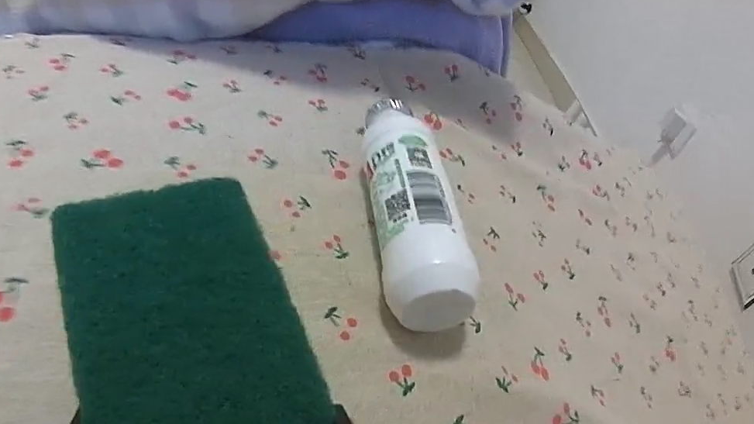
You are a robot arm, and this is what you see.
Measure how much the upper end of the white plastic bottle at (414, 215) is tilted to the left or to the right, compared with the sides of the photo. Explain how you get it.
Ends: upper (383, 99); lower (435, 333)
Result: 12° left

